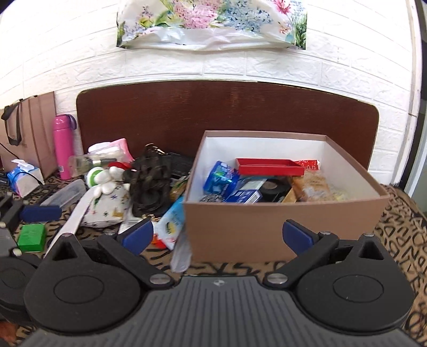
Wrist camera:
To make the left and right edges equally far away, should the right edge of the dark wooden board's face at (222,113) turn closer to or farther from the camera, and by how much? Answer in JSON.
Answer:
{"turn": "farther", "degrees": 3}
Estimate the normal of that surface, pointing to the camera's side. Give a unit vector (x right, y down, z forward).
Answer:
x=-0.09, y=0.41, z=-0.91
